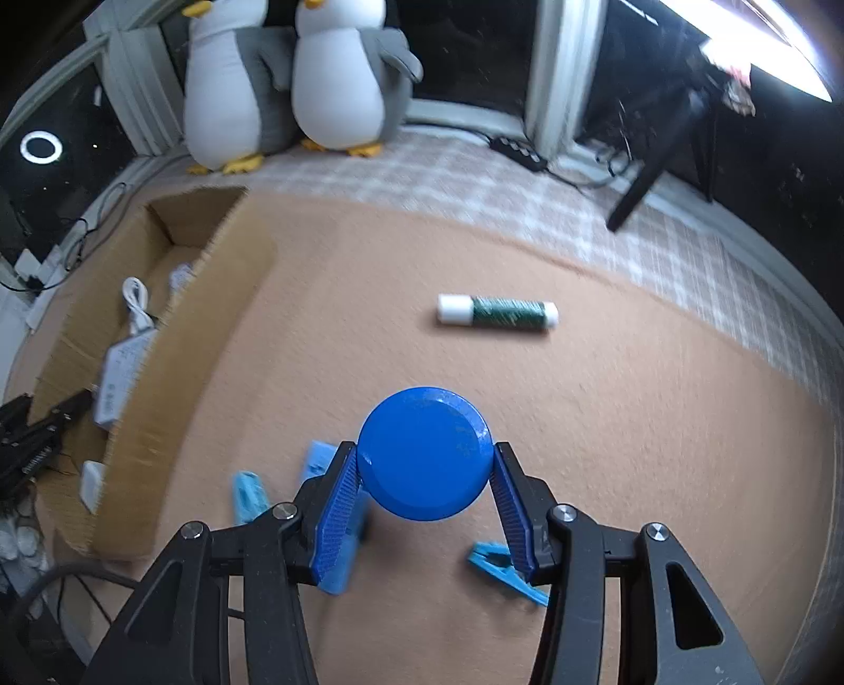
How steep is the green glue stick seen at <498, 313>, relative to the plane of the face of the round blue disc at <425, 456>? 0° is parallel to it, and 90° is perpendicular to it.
0°.
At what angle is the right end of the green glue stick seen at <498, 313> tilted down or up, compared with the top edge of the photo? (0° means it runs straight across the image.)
4° down.
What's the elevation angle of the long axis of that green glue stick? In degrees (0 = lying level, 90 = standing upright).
0°.
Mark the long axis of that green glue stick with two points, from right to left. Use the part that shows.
<558, 318> and <437, 309>
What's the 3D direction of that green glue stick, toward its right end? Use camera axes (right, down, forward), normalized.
[1.00, 0.06, -0.07]
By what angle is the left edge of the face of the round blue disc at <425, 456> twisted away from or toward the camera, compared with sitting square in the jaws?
3° away.
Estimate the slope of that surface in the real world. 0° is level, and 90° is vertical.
7°.
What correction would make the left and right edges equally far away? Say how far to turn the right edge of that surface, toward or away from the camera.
Turn it 2° away from the camera.
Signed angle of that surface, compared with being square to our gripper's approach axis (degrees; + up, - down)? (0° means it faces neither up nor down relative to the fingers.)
32
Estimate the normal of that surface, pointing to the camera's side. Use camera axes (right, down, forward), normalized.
[-0.05, -0.36, -0.93]
